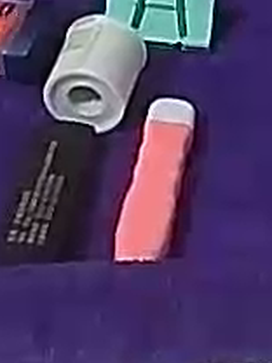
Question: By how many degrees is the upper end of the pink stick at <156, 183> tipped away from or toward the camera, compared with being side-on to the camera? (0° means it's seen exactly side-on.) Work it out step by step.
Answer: Ends: upper <174, 98>; lower <139, 268>
Axis, lower to upper (right, down, forward): [0.16, -0.73, 0.66]
Result: away by 42°

